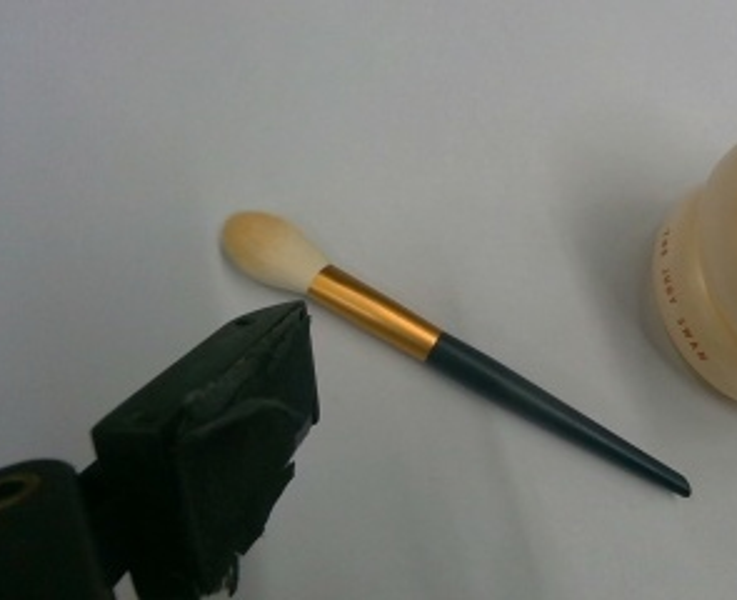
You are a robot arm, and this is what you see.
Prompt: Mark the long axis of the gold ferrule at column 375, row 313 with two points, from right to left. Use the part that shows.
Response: column 433, row 347 and column 314, row 277

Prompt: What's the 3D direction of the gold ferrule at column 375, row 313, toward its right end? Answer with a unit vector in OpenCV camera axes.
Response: [0.84, 0.51, -0.17]

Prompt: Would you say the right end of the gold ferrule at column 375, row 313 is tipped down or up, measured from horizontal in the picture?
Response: Down

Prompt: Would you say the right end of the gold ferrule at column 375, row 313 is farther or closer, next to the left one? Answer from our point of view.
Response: Closer

